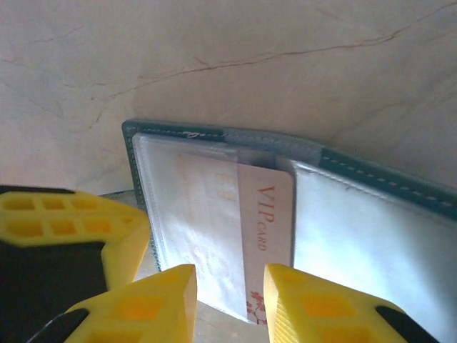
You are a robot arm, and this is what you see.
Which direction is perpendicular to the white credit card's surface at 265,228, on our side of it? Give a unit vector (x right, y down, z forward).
(-0.44, 0.39, -0.81)
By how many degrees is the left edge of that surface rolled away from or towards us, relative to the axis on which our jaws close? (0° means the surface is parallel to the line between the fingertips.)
26° away.
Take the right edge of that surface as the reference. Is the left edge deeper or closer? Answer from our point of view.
Deeper.
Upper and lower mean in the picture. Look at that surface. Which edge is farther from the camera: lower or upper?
Lower.
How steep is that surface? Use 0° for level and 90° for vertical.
4°.
